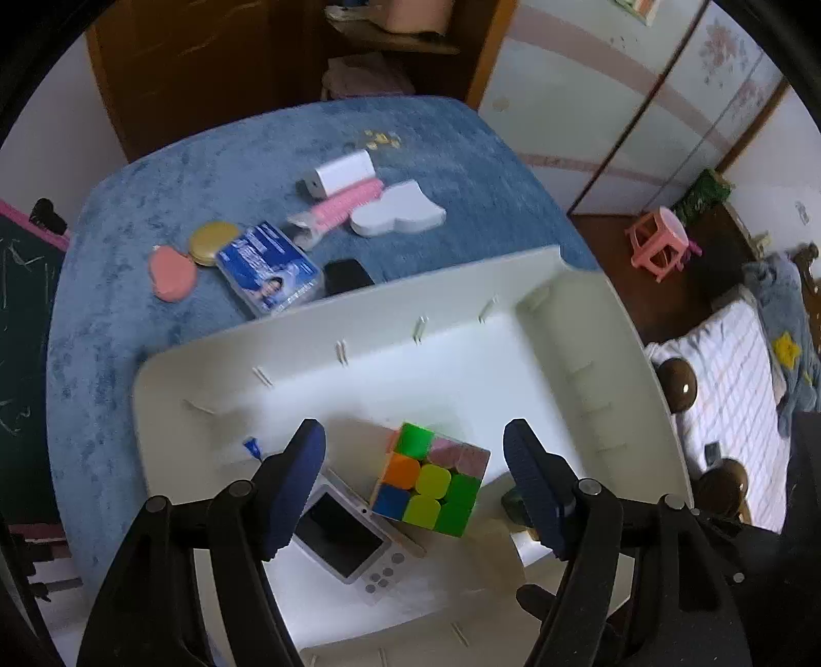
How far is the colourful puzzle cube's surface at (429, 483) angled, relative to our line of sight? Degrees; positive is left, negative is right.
-12
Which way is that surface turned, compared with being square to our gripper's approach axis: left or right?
Right.
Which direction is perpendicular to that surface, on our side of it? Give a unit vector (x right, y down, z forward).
(0.14, -0.39, -0.91)
